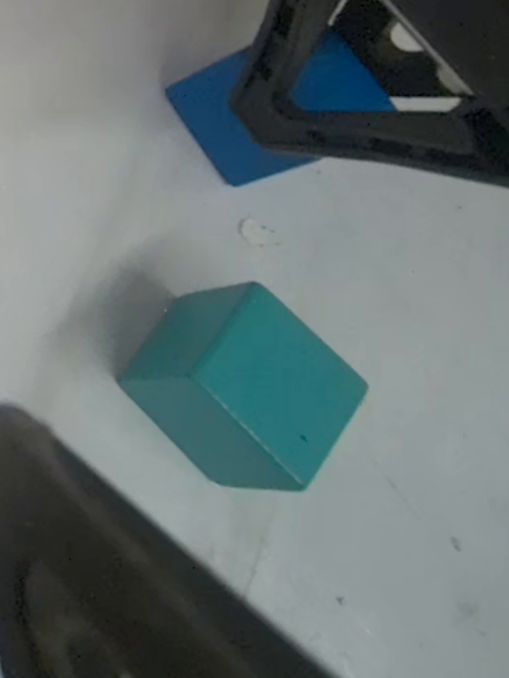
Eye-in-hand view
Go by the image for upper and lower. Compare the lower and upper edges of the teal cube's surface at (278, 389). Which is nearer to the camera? Lower.
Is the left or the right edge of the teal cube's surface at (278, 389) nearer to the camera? Left.
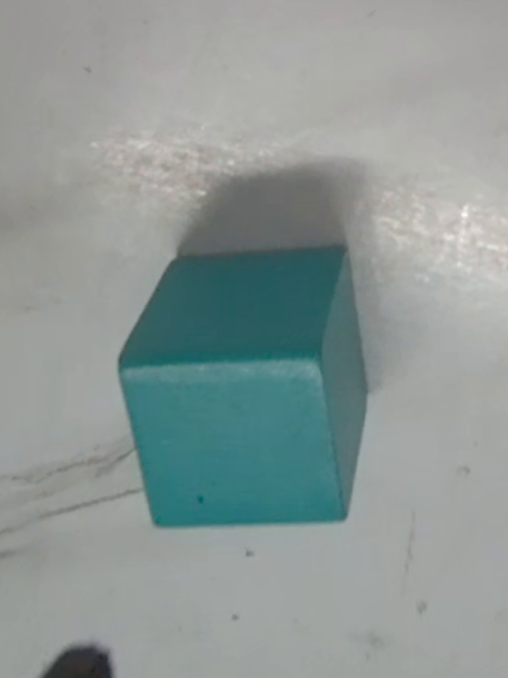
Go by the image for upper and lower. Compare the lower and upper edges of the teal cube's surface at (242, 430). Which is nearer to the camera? Upper.
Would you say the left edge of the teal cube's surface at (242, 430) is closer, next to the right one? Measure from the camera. No.
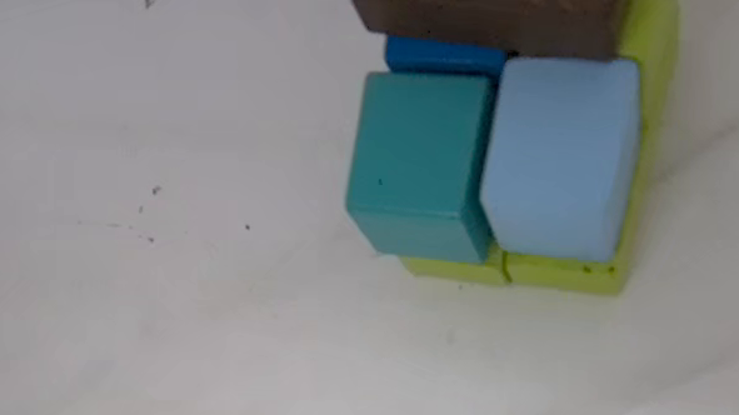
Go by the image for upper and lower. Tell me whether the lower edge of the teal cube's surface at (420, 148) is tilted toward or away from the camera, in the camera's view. Toward.
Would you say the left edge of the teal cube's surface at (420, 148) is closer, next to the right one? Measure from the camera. No.
